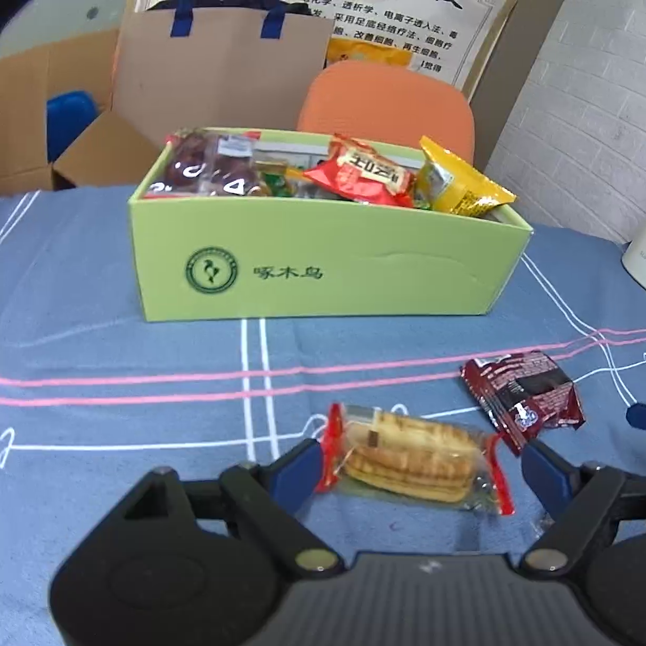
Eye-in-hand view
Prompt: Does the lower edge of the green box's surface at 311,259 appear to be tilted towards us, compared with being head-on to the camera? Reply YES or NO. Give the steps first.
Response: Normal (right, down, forward): (0.17, 0.67, -0.73)
Result: NO

